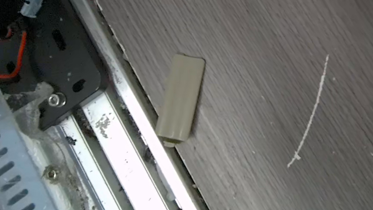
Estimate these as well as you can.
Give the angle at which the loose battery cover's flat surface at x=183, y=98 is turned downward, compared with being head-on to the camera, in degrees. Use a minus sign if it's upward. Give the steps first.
Normal (right, down, forward): [-0.32, -0.08, -0.94]
Result: -6
